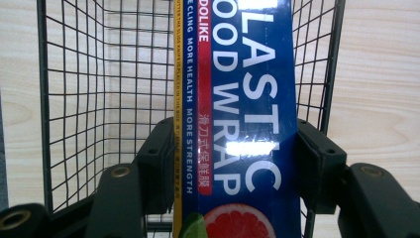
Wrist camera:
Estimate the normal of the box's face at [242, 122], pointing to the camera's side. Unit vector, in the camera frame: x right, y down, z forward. x=0.14, y=-0.10, z=-0.99
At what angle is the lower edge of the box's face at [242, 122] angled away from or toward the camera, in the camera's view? toward the camera by 5°
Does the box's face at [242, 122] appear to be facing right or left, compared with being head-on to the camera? right
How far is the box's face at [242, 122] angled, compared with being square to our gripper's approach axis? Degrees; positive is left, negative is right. -8
